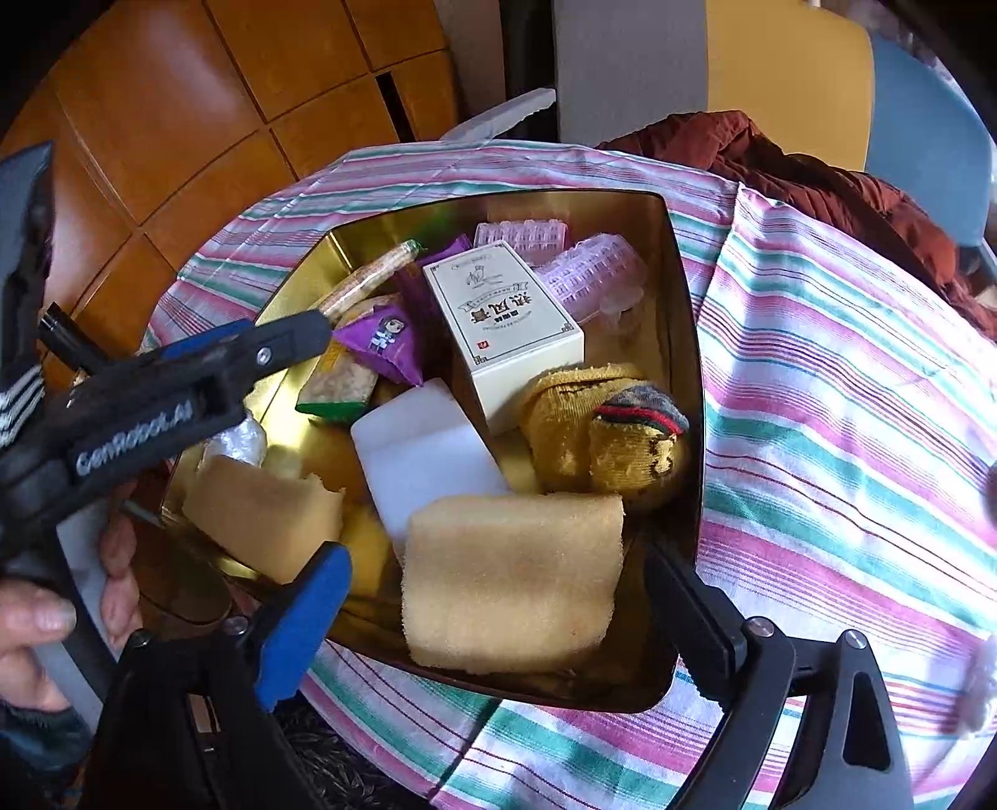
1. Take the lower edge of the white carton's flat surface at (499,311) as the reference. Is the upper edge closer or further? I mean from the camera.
further
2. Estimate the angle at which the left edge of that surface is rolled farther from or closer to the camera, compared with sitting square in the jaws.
11 deg farther from the camera
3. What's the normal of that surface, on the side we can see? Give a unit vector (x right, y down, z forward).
[-0.18, -0.57, -0.80]
